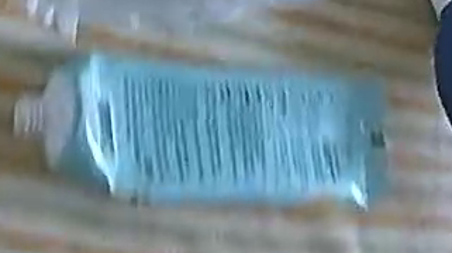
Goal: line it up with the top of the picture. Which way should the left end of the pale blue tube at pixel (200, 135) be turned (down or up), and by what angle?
turn it 5° down
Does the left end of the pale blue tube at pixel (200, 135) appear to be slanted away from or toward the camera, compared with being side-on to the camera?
toward
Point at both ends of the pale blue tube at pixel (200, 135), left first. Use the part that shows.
(15, 113) and (386, 145)
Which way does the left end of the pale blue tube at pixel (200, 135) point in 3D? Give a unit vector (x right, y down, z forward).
x=-0.81, y=-0.08, z=-0.58
